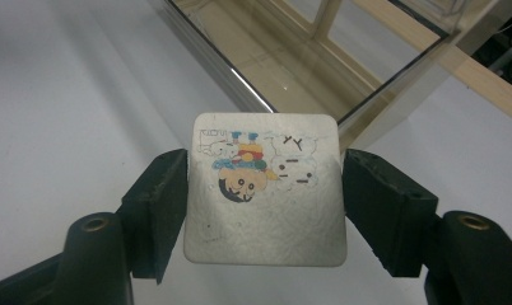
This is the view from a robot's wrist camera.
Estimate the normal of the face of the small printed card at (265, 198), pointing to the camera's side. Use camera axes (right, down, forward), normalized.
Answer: [0.03, -0.30, -0.95]
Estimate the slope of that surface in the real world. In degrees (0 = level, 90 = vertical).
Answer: 16 degrees.
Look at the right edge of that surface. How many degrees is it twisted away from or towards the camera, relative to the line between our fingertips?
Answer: 2 degrees towards.
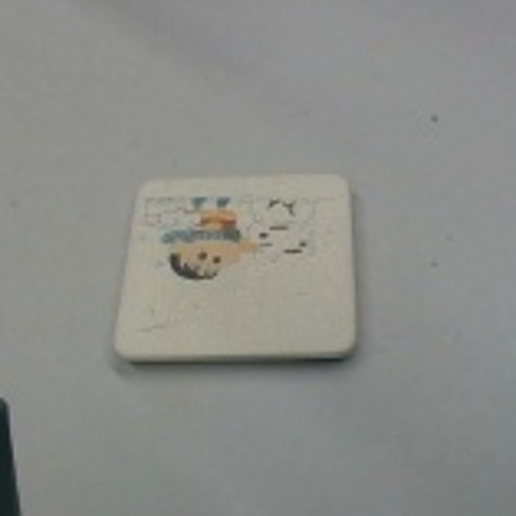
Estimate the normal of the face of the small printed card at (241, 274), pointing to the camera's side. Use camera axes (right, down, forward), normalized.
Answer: [-0.07, -0.62, -0.78]
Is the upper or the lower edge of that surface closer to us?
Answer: Lower.
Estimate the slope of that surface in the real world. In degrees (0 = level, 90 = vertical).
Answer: 2 degrees.
